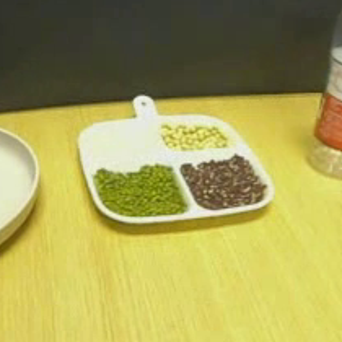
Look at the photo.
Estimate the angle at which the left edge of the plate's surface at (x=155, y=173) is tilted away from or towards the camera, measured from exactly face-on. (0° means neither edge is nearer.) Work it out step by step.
Normal (right, down, forward): (0.05, -0.78, -0.63)
Result: Towards by 3 degrees.
